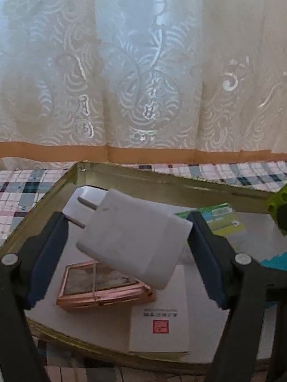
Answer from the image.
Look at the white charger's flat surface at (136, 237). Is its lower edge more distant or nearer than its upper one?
nearer
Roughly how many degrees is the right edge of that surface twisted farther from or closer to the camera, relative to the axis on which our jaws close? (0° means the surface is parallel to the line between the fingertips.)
3 deg closer
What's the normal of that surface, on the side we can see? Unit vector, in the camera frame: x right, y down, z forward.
[0.04, -0.42, -0.91]
